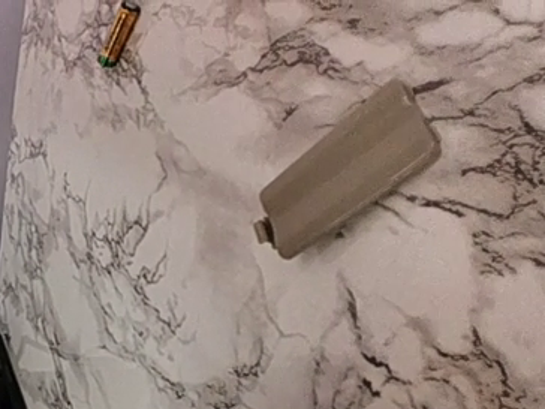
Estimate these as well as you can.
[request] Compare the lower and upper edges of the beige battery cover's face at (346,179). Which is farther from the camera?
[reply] The upper edge.
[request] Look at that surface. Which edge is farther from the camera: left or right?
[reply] The left edge.
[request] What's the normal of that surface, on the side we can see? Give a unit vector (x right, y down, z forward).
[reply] x=-0.68, y=-0.19, z=-0.71
